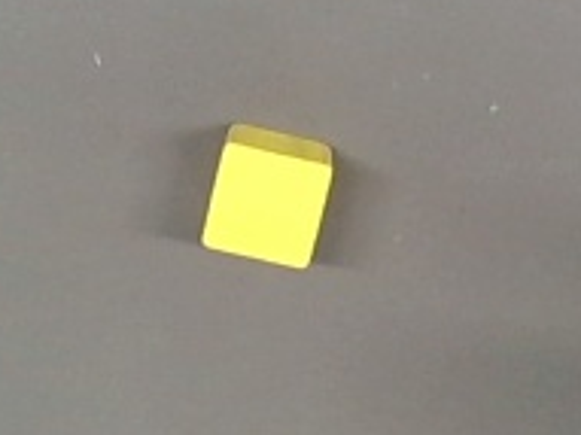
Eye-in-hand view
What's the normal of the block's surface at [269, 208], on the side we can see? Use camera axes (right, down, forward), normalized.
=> (0.01, 0.26, -0.96)
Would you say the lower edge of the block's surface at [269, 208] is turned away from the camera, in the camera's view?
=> yes
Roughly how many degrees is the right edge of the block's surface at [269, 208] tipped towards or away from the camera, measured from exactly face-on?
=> 0°
